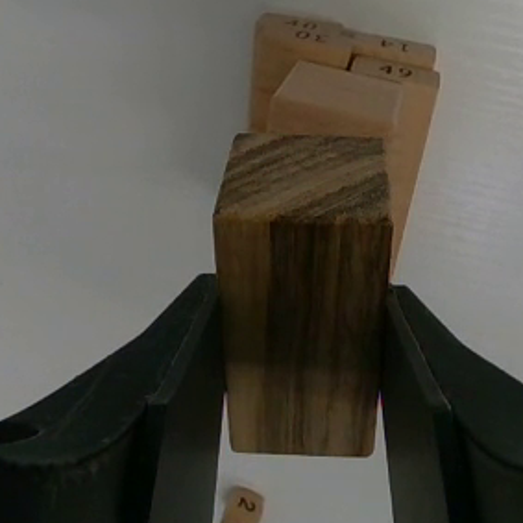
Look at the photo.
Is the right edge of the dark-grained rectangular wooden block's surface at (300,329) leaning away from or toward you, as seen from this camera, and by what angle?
5 deg toward
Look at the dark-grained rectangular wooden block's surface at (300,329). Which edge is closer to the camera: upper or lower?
Upper
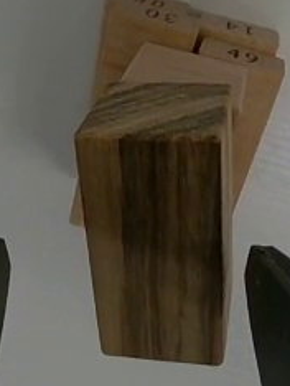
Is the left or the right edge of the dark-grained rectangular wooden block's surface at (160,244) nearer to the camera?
Right
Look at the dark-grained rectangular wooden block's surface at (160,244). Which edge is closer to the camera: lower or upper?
Upper
